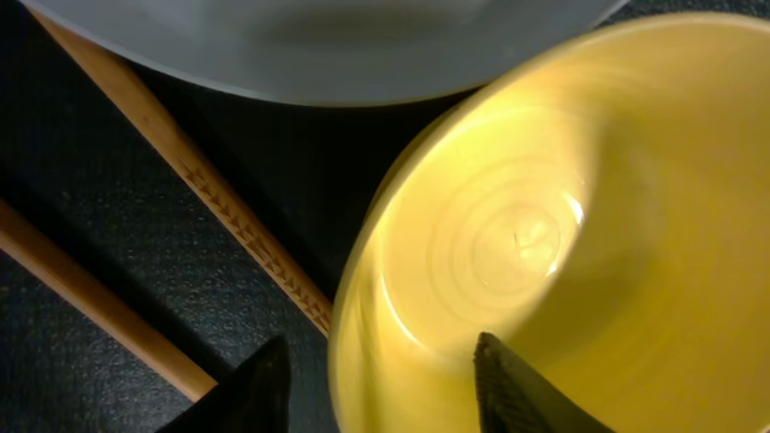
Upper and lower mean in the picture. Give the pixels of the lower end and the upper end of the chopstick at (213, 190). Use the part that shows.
(336, 328) and (46, 1)
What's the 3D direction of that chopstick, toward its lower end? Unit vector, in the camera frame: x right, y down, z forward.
[0.53, 0.76, 0.39]
